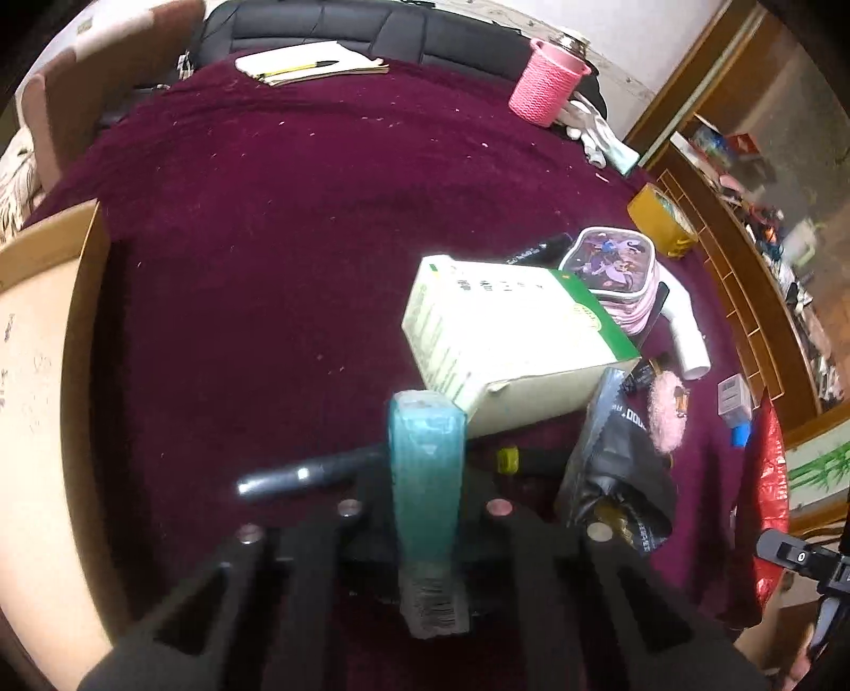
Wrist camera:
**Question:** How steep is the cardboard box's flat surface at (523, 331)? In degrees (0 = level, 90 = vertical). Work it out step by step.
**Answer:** Normal (right, down, forward): x=0.22, y=-0.59, z=-0.78
Up: x=0.28, y=-0.44, z=-0.85
Result: 10 degrees

